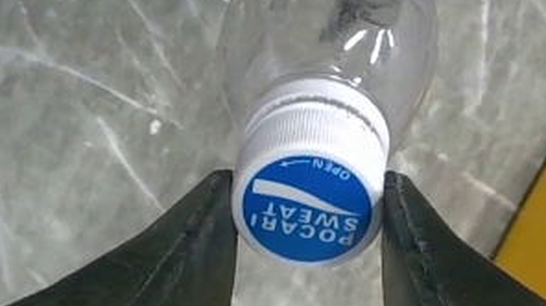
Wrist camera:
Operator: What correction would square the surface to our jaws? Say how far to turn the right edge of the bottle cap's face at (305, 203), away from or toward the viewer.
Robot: Turn it away from the viewer by 1 degree.
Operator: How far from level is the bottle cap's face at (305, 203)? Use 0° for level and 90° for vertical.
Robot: 27 degrees.
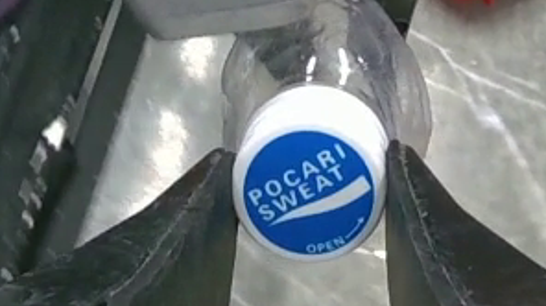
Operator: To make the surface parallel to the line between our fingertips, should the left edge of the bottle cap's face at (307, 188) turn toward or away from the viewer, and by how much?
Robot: 0 degrees.
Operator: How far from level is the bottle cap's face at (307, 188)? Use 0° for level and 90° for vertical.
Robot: 36 degrees.
